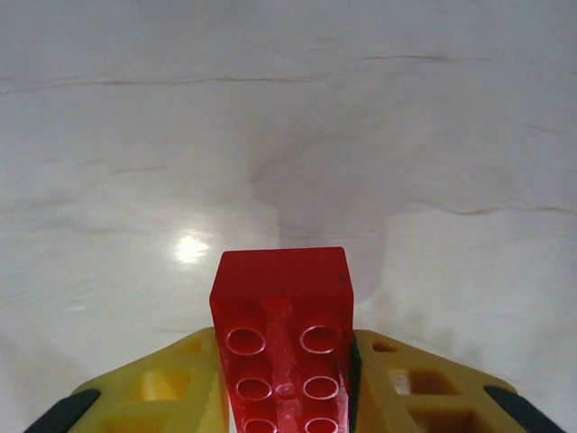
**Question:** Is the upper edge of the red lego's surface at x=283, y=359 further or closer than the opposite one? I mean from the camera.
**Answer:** Closer.

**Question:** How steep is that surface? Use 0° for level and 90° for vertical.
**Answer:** 3 degrees.

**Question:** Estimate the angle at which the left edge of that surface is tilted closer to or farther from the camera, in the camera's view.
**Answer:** Farther by 2 degrees.

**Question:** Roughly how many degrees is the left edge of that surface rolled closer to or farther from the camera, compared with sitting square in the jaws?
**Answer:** Farther by 1 degree.

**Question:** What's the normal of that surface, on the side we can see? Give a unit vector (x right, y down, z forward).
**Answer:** [-0.01, 0.38, -0.93]

